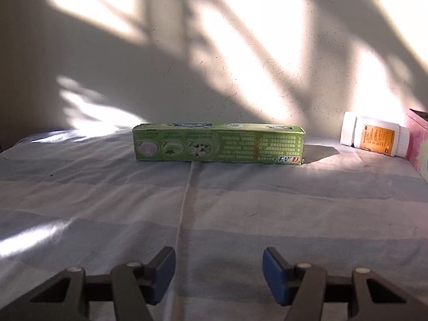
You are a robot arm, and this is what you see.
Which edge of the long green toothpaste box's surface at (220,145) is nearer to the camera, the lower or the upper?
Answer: upper
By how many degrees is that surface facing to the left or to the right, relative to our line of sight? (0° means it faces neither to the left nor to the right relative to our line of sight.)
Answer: left by 3°
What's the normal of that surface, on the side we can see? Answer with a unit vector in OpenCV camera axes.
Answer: x=-0.07, y=0.29, z=-0.95
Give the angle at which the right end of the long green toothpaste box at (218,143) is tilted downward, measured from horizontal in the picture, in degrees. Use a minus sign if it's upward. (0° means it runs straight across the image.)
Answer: 0
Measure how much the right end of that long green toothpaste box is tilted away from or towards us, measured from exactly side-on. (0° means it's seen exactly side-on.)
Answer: towards by 3°
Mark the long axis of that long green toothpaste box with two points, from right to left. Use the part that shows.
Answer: (305,144) and (132,145)
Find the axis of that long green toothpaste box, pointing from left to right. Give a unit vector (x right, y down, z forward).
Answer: x=1.00, y=0.00, z=-0.07
